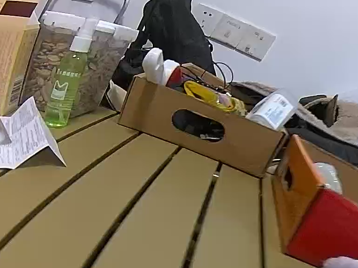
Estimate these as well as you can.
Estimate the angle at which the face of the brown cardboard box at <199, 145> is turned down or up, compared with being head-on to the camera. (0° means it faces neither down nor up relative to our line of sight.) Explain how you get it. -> Normal (right, down, forward): [-0.20, 0.25, -0.95]
Result: Down by 17 degrees
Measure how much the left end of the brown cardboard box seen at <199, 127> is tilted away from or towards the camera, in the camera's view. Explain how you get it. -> Ends: left <124, 98>; right <274, 160>
Axis, right to left (right, down, forward): [-0.91, -0.40, 0.09]
Result: Away from the camera by 3 degrees
